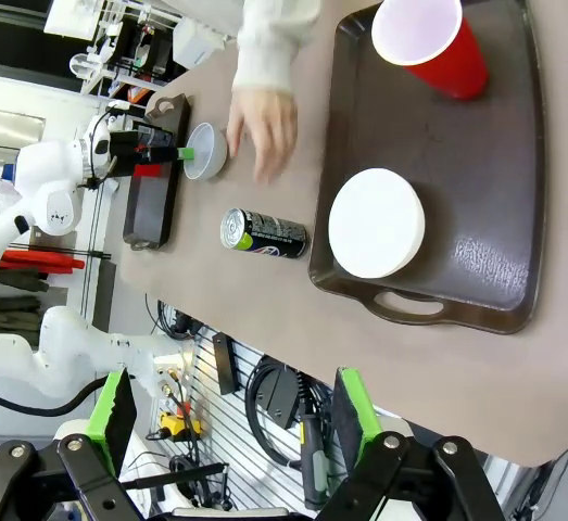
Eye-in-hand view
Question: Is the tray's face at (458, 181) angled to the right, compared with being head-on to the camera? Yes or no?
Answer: no

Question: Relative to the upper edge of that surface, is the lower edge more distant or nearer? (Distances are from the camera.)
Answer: nearer

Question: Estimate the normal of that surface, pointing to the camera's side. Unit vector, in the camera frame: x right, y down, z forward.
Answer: x=-0.74, y=-0.10, z=-0.67

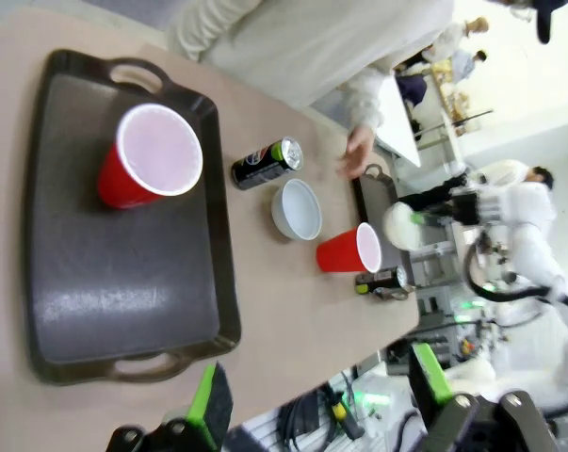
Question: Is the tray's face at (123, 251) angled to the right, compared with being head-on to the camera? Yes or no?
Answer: yes

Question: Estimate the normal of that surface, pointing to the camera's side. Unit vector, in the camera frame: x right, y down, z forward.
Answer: x=0.77, y=-0.22, z=-0.60

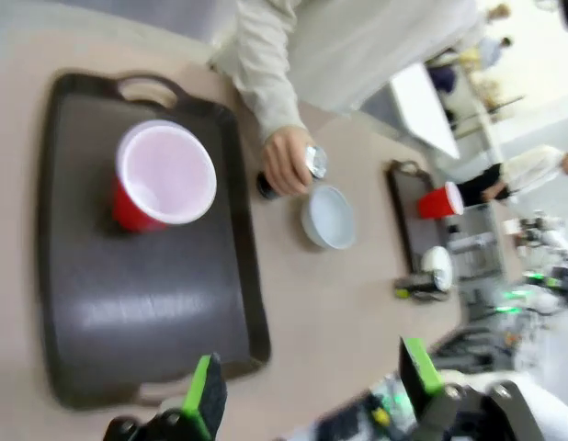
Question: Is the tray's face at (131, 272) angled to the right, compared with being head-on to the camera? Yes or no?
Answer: yes

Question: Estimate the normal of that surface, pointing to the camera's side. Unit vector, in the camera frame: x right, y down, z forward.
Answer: x=0.67, y=-0.24, z=-0.70

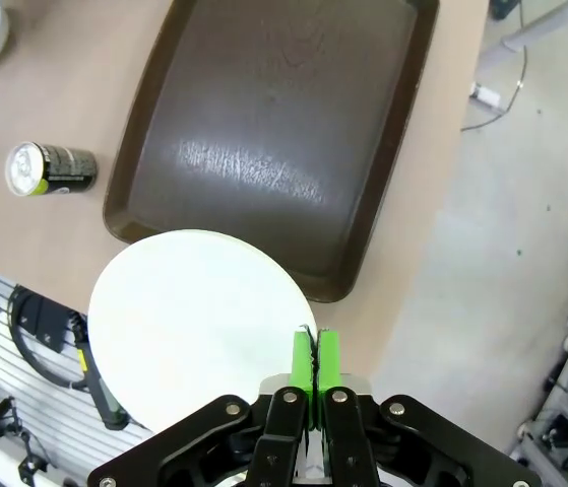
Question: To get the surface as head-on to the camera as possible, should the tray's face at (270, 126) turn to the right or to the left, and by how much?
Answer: turn it 3 degrees to the right

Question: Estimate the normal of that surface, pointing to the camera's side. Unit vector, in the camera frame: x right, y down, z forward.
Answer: x=-0.02, y=0.16, z=-0.99

